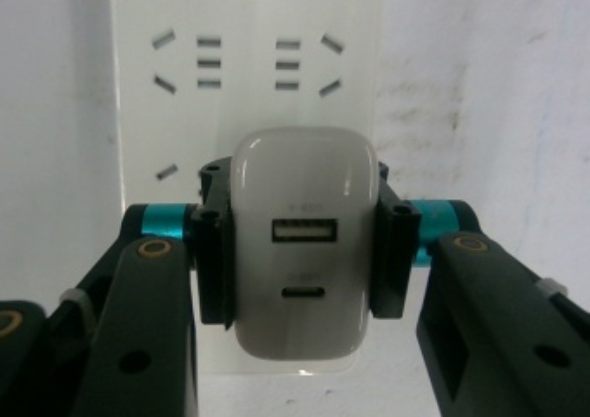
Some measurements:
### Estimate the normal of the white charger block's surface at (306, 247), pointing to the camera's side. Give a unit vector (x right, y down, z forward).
[0.09, 0.20, -0.97]

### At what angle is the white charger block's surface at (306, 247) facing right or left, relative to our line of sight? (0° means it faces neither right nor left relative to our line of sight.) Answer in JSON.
{"direction": "right", "degrees": 7}

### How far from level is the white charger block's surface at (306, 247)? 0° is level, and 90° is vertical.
2 degrees

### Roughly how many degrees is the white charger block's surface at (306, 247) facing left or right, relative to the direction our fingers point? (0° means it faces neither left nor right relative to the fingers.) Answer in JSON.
{"direction": "none", "degrees": 0}

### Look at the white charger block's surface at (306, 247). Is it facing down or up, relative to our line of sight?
down

